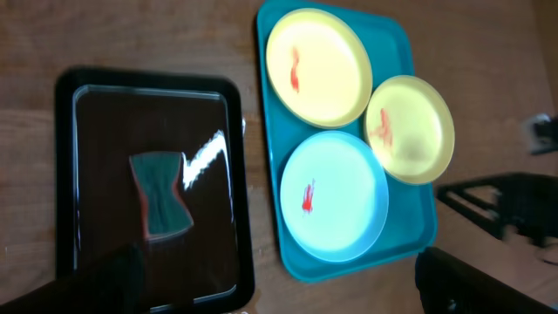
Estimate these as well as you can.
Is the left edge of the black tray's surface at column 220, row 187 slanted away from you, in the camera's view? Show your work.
Normal (right, down, forward): (0.41, -0.14, -0.90)
Result: no
